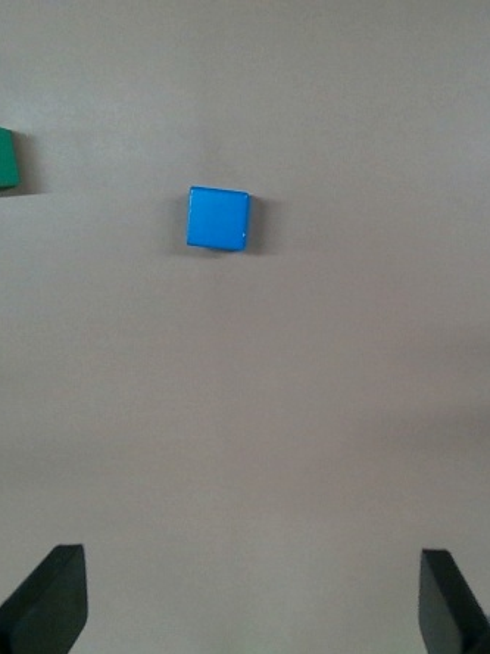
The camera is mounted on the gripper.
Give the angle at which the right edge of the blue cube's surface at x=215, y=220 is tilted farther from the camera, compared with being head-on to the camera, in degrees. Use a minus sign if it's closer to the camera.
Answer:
-7
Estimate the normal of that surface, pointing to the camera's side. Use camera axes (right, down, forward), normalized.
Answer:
x=-0.07, y=0.18, z=-0.98
